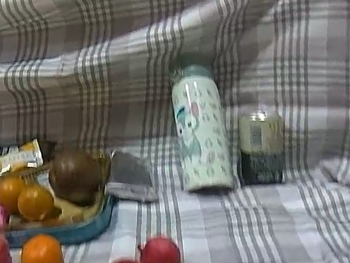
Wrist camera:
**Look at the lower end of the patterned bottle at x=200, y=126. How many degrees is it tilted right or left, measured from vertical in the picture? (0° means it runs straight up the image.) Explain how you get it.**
Ends: lower x=208, y=189; upper x=190, y=64
Result: 8° right

